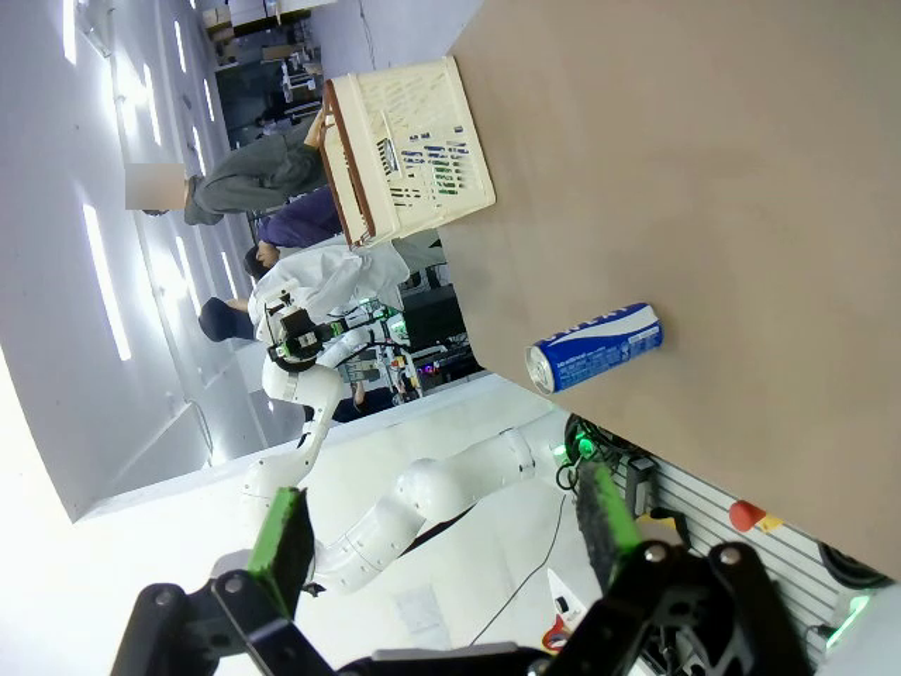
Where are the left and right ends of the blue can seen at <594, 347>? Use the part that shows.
<531, 376> and <658, 318>

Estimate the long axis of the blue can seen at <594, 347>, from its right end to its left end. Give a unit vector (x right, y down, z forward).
[-0.91, 0.36, -0.21]

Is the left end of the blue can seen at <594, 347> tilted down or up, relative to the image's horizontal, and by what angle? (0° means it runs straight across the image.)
down by 25°

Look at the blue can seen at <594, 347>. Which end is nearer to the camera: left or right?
the left end

